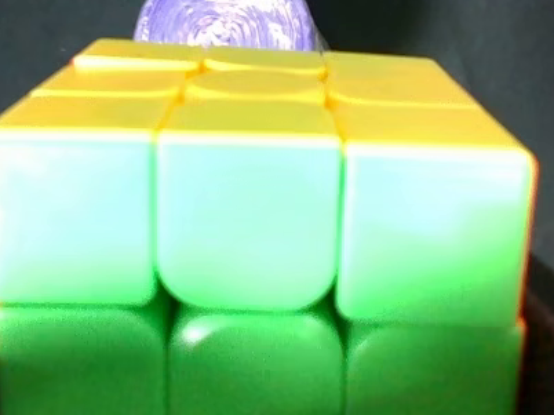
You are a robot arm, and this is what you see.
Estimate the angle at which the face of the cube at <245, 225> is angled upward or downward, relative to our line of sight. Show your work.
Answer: Normal (right, down, forward): x=0.03, y=0.35, z=-0.94
Result: 22° downward
